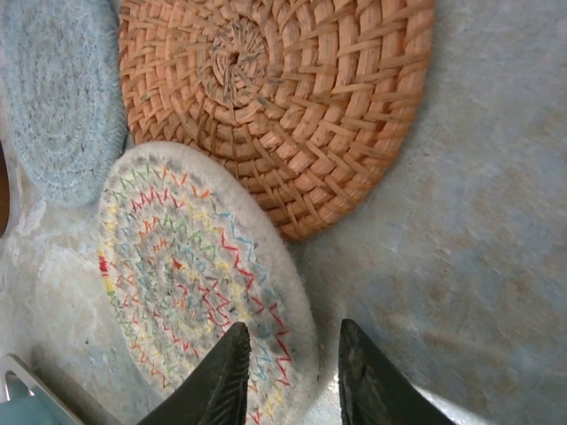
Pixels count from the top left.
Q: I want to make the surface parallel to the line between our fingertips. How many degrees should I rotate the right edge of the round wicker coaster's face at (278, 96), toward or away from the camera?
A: turn it away from the camera by 33 degrees
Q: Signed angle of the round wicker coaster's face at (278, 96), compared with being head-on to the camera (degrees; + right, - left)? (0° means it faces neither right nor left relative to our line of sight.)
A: -36
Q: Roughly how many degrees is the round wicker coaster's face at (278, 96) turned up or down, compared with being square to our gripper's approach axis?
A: up by 14 degrees
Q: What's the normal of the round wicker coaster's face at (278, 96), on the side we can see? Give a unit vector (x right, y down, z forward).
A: (-0.57, 0.17, -0.80)
